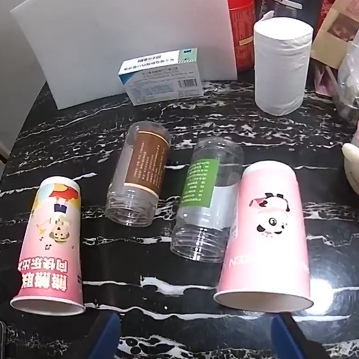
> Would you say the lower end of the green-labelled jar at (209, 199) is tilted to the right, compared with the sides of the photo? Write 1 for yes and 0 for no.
0
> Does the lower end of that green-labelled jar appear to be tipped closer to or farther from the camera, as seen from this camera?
closer
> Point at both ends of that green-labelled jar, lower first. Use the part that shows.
(195, 260) and (223, 138)
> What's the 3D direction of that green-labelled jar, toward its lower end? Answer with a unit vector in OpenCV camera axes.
[-0.24, 0.85, -0.46]
